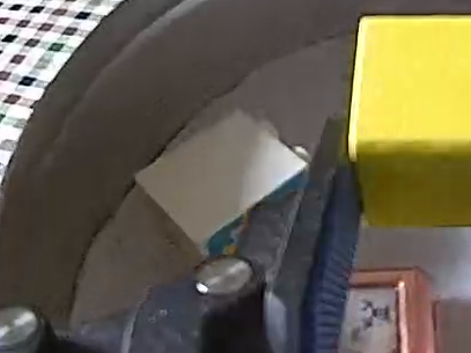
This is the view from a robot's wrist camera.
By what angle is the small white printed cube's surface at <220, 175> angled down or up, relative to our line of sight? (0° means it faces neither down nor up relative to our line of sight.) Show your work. Normal (right, down, forward): [-0.16, -0.64, -0.75]
Result: 41° up
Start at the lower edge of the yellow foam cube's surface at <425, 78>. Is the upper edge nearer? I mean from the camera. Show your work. Normal (right, down, forward): [-0.24, -0.47, -0.85]
Result: No
